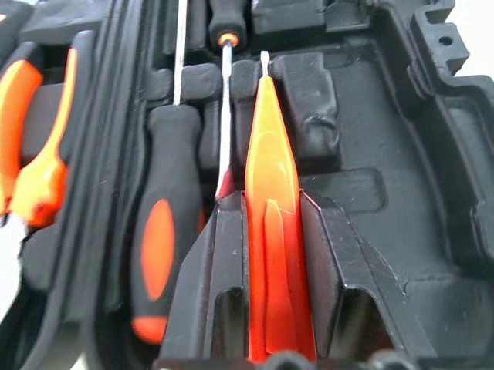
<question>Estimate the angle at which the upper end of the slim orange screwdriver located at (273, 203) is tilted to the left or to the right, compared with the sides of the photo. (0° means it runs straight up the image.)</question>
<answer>Left by 3 degrees</answer>
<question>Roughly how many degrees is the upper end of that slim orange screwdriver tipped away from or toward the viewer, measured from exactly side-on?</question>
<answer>Away by 34 degrees</answer>
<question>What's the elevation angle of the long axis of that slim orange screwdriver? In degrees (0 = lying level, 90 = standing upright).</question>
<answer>5 degrees</answer>
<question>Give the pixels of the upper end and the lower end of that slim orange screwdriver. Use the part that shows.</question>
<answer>(264, 53) and (282, 361)</answer>
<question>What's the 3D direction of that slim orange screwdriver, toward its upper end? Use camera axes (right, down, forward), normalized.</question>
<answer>(-0.01, -0.86, 0.50)</answer>
